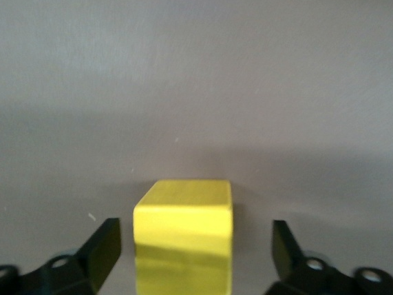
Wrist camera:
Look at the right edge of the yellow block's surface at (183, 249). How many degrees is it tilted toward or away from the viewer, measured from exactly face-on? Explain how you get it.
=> Normal (right, down, forward): (-0.08, 0.11, -0.99)
Result: 8 degrees toward the viewer.
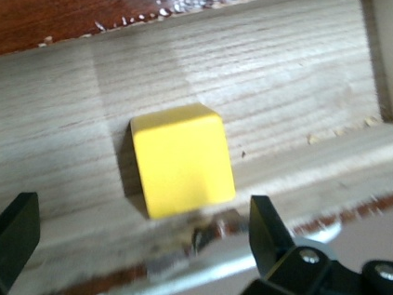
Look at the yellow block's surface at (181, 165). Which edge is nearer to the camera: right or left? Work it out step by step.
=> Normal (right, down, forward): (0.18, 0.20, -0.96)
Result: The left edge.
